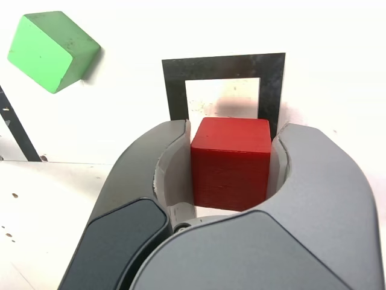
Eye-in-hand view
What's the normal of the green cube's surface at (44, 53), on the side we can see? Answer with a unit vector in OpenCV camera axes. (-0.15, 0.53, -0.84)
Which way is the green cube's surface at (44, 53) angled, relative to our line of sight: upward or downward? down
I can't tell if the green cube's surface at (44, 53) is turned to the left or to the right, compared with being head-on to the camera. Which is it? left
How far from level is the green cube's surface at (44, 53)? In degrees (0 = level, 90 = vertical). 1°
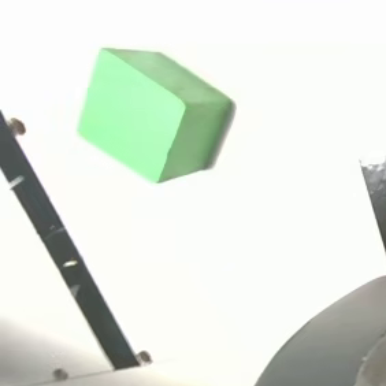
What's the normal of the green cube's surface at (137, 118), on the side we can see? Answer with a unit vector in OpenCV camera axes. (-0.50, 0.20, -0.84)
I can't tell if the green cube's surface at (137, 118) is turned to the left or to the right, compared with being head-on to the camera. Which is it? left
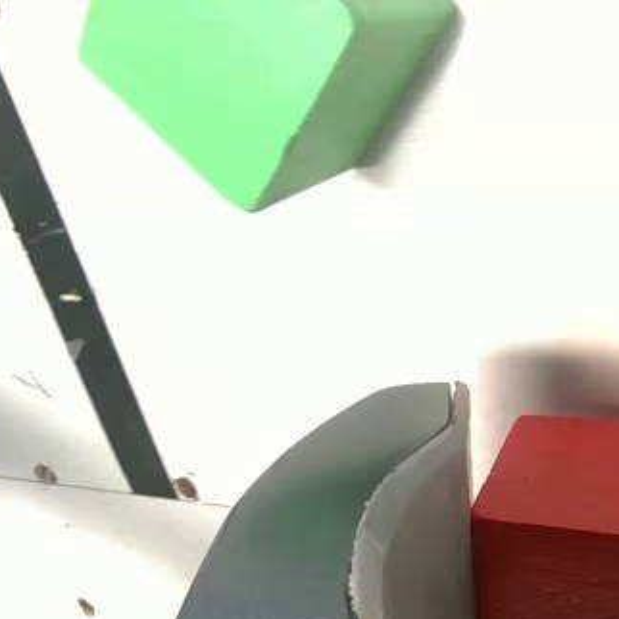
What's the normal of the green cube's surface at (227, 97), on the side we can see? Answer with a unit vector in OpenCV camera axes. (-0.51, 0.36, -0.78)
